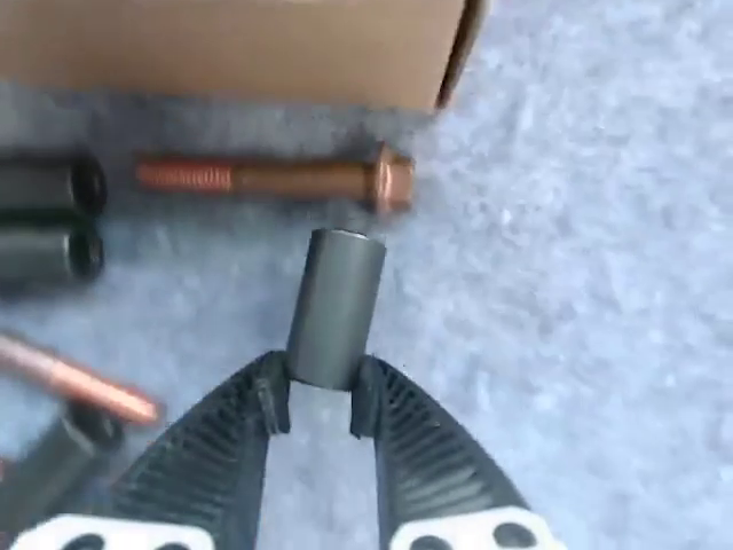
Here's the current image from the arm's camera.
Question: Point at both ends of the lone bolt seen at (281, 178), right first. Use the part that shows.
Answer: (412, 185) and (135, 170)

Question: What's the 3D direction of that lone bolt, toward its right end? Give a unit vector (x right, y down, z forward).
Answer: x=0.99, y=0.07, z=-0.11

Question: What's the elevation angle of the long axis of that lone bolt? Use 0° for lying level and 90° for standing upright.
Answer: 0 deg

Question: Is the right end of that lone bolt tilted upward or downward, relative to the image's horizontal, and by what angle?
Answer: 3 deg down

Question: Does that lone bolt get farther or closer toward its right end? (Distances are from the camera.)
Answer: closer

